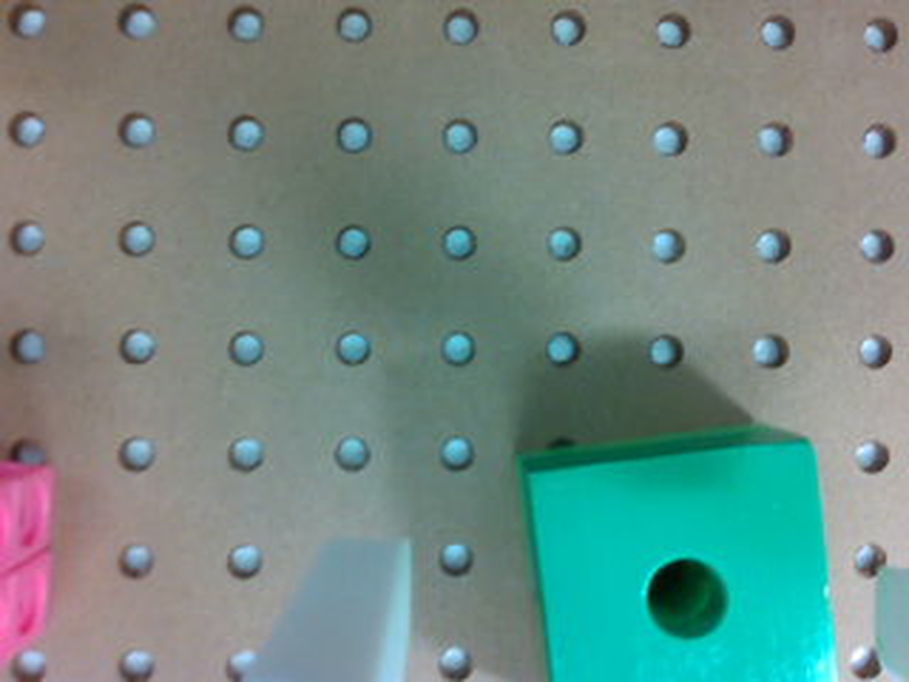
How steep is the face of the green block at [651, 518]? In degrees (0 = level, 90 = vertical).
1 degree
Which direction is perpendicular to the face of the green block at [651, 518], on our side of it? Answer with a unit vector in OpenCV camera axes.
(0.04, 0.02, -1.00)
